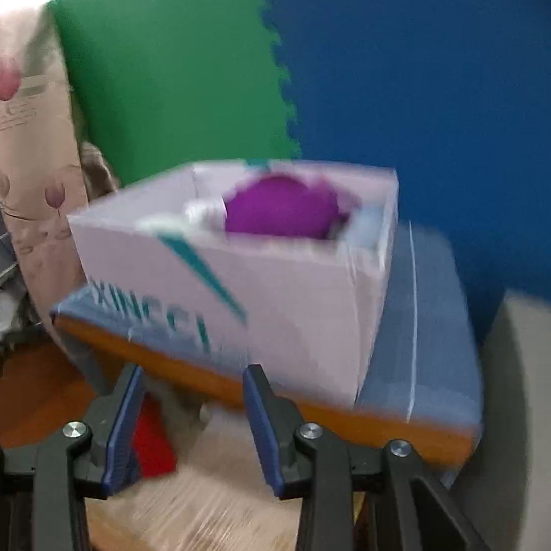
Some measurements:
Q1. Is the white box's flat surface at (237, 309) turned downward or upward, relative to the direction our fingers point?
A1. Downward.

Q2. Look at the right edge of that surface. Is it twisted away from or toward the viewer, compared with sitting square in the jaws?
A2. Toward the viewer.

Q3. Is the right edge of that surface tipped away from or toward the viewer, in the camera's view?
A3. Toward the viewer.

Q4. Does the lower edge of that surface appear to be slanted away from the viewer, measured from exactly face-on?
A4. Yes.

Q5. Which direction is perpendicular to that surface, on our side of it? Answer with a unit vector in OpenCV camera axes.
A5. x=-0.40, y=0.49, z=-0.77

